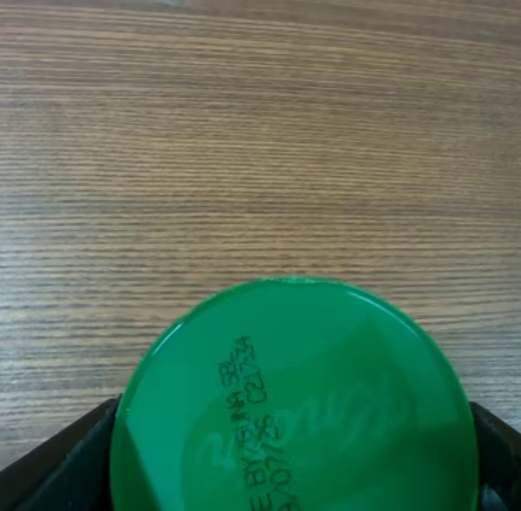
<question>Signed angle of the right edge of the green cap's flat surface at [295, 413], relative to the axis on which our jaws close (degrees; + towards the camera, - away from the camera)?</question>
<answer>-4</answer>
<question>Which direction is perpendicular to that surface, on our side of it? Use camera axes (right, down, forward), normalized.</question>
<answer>[0.00, -0.26, -0.96]</answer>
